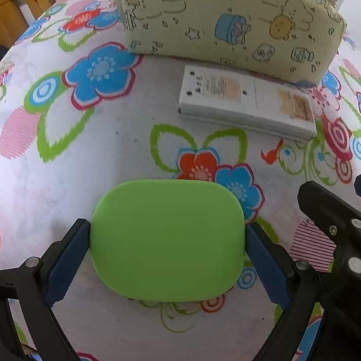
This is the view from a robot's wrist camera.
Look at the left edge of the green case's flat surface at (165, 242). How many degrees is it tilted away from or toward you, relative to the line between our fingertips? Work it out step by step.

Normal (right, down, forward): [0.06, -0.24, -0.97]
Line between the fingertips: [1.00, 0.00, 0.09]
Result: away by 1°

